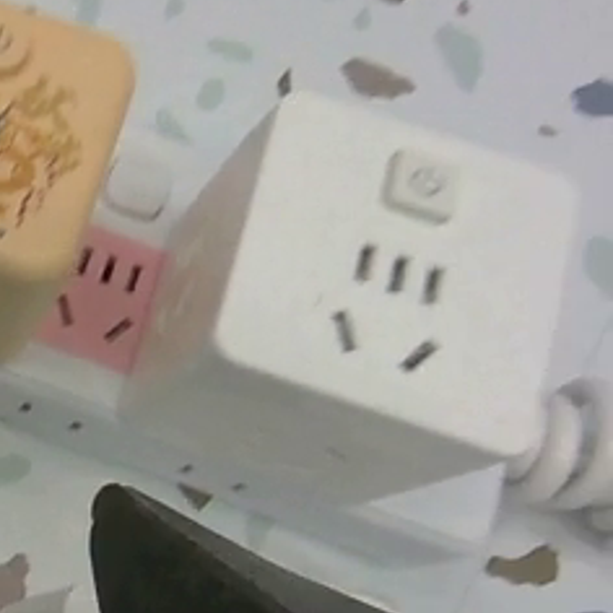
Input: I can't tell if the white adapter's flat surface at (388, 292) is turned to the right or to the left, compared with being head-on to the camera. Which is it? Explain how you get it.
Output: Normal (right, down, forward): [0.40, -0.32, -0.86]
Result: Right
